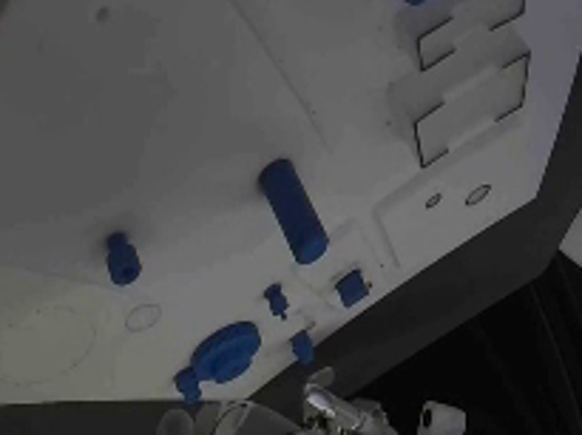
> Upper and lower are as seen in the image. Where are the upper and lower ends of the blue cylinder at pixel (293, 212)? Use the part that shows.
(270, 165) and (316, 259)
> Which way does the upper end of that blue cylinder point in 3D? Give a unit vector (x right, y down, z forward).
[-0.45, -0.76, 0.47]
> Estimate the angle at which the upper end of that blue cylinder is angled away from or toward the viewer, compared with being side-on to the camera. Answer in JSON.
{"direction": "away", "degrees": 29}
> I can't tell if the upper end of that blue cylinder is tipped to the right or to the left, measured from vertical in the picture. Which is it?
left
